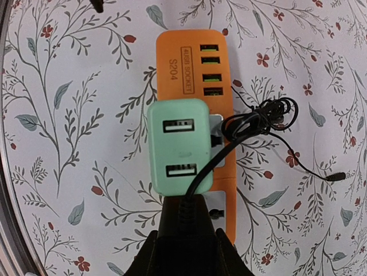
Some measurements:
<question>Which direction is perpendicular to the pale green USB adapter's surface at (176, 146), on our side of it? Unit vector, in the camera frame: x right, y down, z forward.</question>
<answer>[0.06, 0.04, -1.00]</answer>
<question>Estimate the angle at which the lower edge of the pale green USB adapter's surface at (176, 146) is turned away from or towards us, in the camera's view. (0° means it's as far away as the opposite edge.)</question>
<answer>5° away</answer>
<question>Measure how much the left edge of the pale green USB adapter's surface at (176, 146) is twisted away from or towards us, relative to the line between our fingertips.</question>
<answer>4° towards</answer>
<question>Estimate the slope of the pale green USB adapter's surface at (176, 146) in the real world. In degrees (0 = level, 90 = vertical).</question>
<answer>2°</answer>
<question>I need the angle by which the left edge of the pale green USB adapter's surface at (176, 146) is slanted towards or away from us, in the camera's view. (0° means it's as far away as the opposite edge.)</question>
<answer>2° towards</answer>
